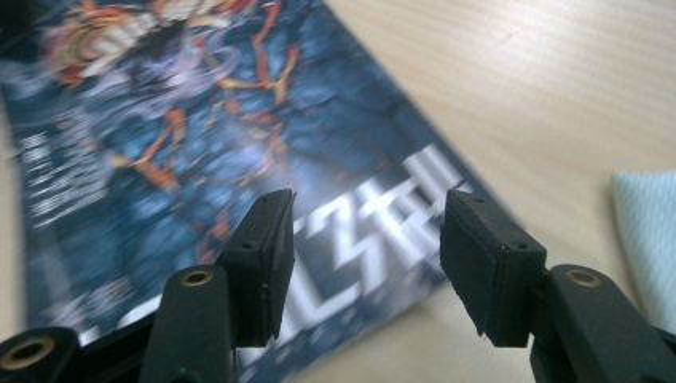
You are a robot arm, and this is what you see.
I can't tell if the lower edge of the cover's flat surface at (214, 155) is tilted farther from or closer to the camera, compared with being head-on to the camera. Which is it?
Closer.

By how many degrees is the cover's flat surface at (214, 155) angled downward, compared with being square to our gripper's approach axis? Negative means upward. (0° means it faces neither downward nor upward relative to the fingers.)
-43

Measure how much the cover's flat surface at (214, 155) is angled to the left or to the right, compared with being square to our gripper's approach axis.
6° left.

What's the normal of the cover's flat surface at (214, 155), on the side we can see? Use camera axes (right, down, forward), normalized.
x=-0.06, y=-0.42, z=-0.91

